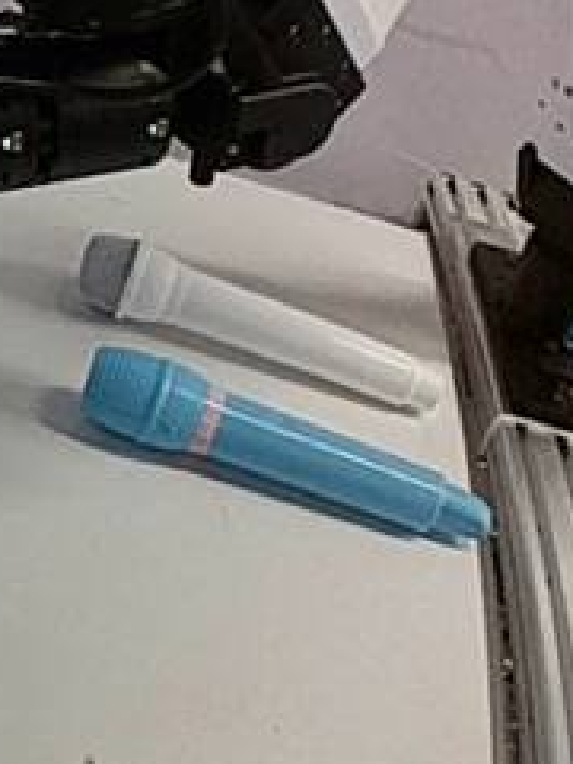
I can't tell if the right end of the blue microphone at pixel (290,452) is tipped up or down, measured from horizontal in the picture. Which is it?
Down
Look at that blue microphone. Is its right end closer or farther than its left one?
Farther
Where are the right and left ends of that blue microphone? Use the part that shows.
(491,531) and (89,375)
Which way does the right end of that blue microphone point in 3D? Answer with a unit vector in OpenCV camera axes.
x=0.91, y=0.34, z=0.22
